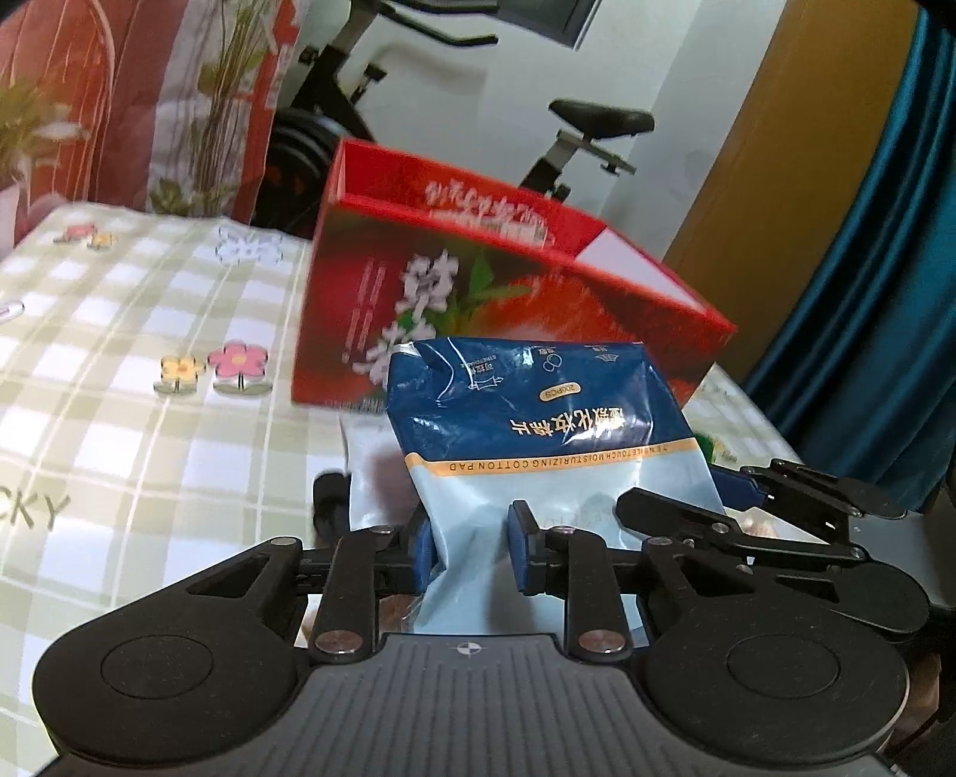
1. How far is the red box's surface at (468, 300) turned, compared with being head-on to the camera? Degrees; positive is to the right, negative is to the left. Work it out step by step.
Normal (right, down, forward): [0.23, 0.62, -0.75]
Result: 14
